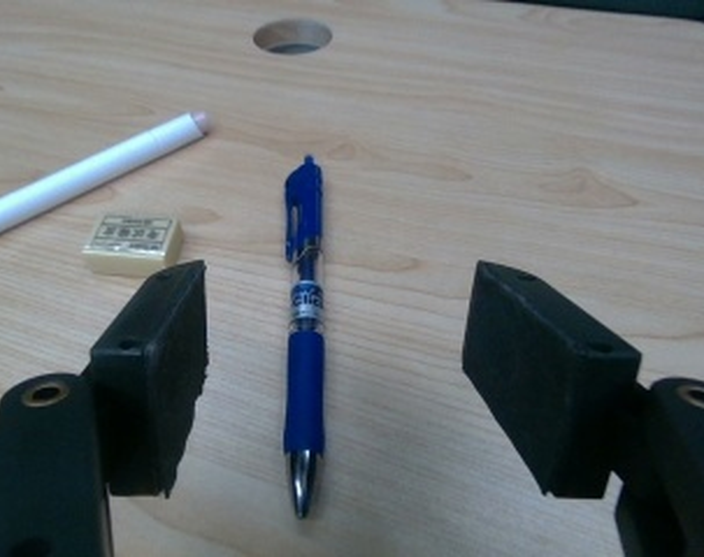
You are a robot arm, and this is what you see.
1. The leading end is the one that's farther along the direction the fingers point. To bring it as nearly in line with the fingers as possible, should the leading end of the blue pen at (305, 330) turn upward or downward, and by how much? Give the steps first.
Ends: upper (304, 156); lower (305, 516)
Axis, lower to upper (right, down, forward): x=-0.06, y=-0.78, z=0.63
Fingers: x=-0.12, y=-0.31, z=0.94
Result: Turn it down by 33 deg.
